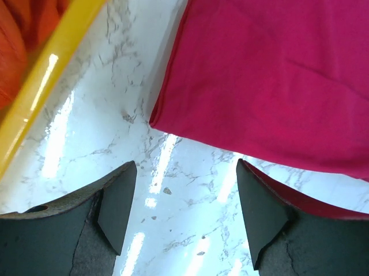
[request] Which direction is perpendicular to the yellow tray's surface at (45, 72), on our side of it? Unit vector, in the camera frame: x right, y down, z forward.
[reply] x=0.29, y=0.31, z=-0.90
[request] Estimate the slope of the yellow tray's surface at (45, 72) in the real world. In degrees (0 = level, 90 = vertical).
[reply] 1 degree
